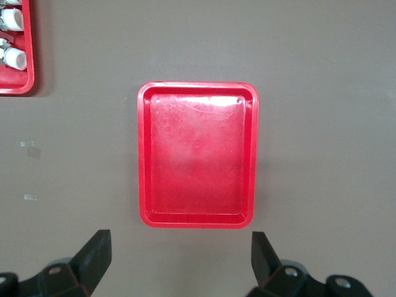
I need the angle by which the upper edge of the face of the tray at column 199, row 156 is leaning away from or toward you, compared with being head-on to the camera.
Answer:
9 degrees toward
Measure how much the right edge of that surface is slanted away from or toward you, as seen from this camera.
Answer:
0 degrees
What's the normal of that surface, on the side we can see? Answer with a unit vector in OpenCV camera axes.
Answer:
[-0.01, 0.12, -0.99]
